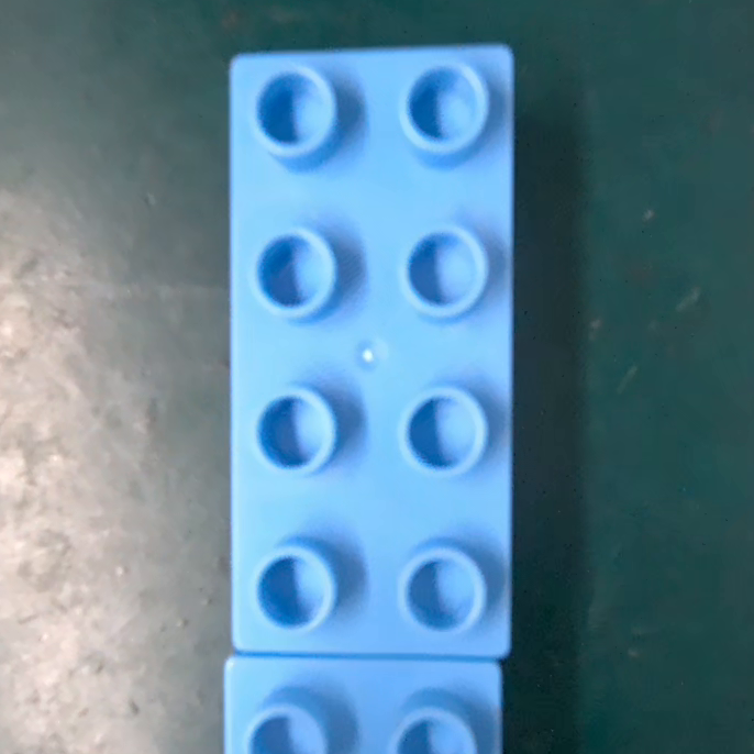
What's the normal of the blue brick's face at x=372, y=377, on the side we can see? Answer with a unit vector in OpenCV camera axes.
[0.02, -0.08, -1.00]
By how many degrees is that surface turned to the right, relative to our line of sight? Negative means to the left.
1
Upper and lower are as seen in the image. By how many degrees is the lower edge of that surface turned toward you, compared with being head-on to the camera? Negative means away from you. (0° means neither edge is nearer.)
5
